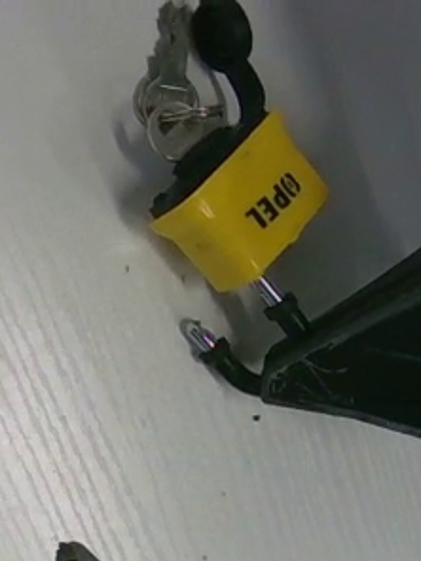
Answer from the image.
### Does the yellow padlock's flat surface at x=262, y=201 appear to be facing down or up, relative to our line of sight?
up

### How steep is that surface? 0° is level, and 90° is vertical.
10 deg

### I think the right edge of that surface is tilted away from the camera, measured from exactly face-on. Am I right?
yes

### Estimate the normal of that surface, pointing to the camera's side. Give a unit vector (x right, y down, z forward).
[0.63, -0.08, -0.77]

